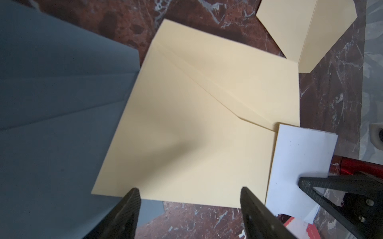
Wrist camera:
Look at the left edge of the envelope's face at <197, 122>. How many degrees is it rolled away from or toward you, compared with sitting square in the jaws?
26° toward me
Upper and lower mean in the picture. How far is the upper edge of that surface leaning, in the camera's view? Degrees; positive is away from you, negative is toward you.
-5
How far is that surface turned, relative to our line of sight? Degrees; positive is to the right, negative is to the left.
29
